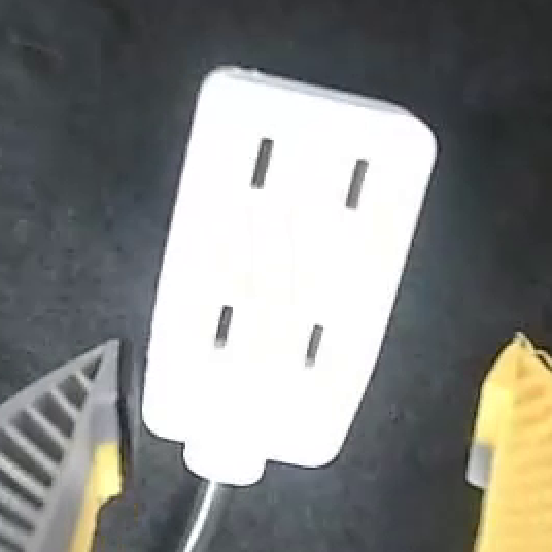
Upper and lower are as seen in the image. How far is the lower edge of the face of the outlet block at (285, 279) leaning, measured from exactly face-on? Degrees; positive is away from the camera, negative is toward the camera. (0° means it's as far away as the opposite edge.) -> 21
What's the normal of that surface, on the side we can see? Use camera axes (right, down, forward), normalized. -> [0.00, 0.36, -0.93]
